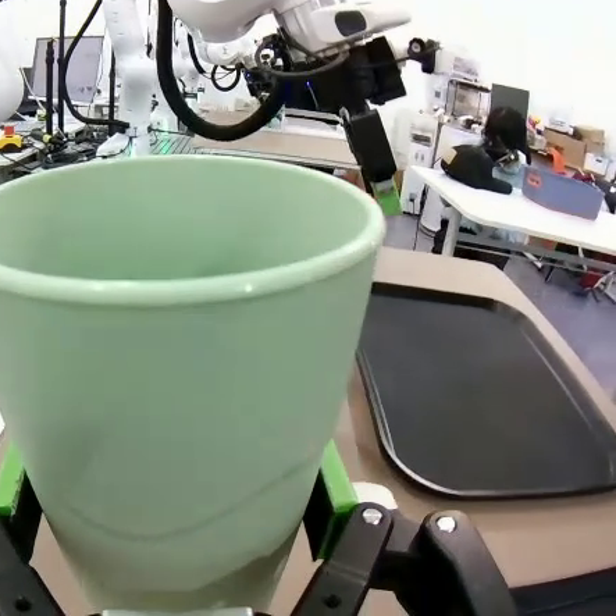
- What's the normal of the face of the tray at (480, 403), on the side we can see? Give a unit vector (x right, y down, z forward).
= x=0.17, y=-0.87, z=-0.46
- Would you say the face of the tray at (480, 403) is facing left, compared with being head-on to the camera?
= no
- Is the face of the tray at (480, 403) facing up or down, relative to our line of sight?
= up
